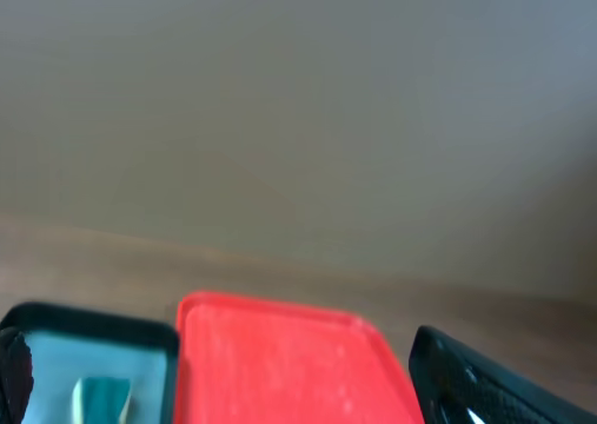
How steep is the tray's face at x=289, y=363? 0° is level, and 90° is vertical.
1°
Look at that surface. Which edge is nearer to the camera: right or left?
the left edge
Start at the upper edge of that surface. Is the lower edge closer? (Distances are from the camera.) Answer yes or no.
yes
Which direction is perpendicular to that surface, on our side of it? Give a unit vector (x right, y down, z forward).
(0.29, -0.89, -0.35)
